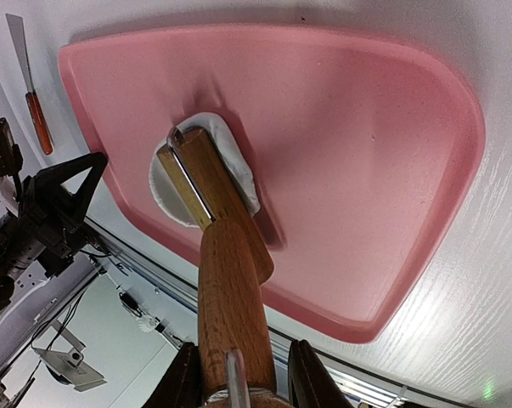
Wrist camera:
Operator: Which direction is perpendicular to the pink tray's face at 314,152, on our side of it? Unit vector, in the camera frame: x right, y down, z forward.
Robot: [-0.54, 0.61, -0.58]
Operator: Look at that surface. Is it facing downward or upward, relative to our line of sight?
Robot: downward
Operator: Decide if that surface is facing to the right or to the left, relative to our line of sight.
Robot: to the left
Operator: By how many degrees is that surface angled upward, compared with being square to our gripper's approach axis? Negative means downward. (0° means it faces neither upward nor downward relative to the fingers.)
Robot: -20
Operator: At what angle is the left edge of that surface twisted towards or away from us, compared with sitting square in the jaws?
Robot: 33 deg away from us
